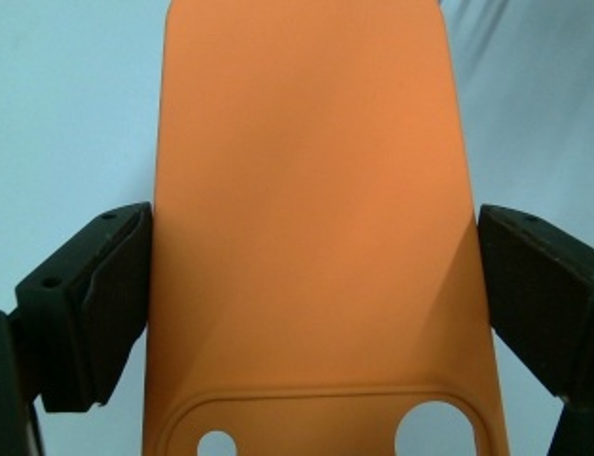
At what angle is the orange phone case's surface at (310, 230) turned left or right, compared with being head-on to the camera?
right by 5 degrees
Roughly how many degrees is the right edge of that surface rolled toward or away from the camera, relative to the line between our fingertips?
away from the camera by 2 degrees
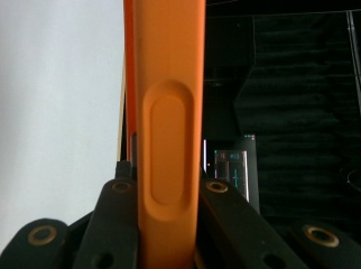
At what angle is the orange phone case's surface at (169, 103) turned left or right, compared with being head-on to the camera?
right by 8 degrees
